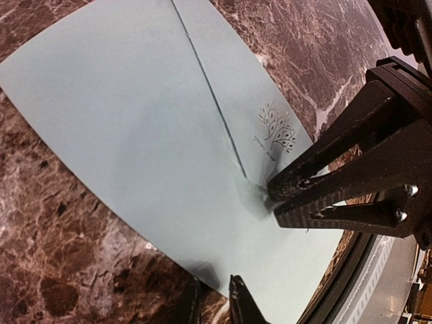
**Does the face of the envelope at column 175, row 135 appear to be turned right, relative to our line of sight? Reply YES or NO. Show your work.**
Normal (right, down, forward): (0.53, -0.08, -0.84)
Result: YES

